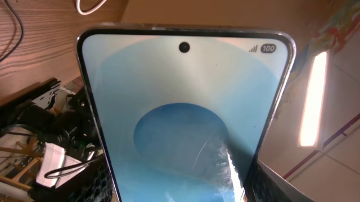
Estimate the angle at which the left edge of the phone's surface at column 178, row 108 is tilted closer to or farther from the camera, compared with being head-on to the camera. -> 3 deg farther from the camera
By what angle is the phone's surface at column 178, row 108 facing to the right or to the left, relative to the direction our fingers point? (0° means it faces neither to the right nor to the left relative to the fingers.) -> 1 deg to the left
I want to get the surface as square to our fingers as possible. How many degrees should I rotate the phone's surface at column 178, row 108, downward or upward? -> Turn it 3 deg upward
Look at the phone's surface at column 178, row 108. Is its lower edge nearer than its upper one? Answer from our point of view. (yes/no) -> No
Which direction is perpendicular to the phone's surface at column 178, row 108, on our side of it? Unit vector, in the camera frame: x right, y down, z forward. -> (-0.03, 0.48, -0.87)
